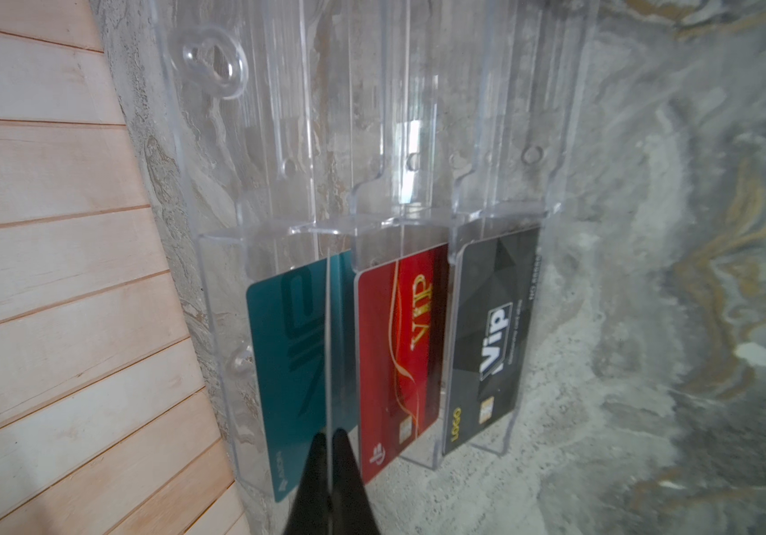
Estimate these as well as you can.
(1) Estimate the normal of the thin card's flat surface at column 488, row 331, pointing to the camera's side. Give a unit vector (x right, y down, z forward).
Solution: [0.59, 0.24, -0.77]
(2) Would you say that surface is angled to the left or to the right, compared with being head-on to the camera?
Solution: right
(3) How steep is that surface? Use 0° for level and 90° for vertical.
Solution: 60 degrees
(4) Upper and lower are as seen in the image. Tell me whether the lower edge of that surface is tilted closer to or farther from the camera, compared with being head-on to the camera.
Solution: farther
